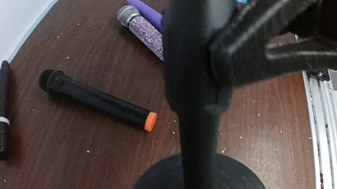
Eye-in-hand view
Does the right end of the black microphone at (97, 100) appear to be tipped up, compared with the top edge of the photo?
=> nope
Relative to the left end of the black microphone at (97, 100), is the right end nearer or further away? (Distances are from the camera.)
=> nearer
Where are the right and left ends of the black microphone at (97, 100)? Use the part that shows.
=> (155, 122) and (40, 76)
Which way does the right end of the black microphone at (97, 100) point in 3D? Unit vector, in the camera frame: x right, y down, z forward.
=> [0.93, 0.35, -0.12]
